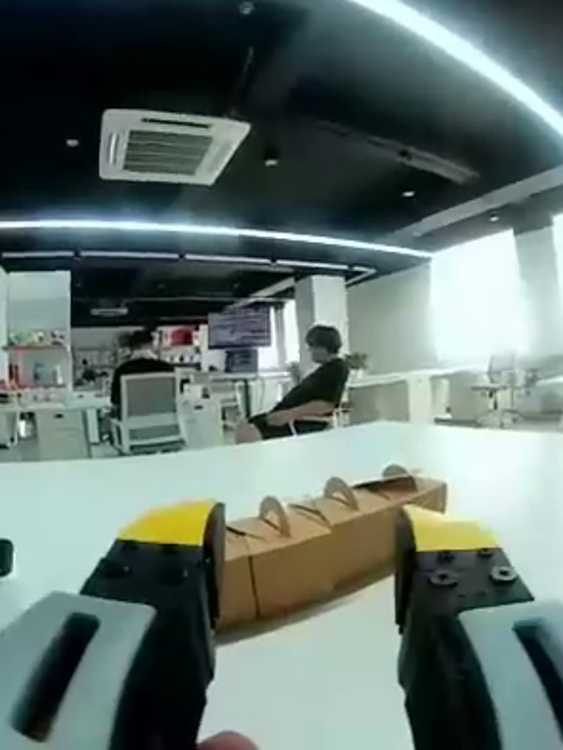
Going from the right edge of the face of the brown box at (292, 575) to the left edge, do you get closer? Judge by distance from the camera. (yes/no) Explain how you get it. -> Normal (right, down, forward): [0.48, 0.00, -0.87]
Result: yes
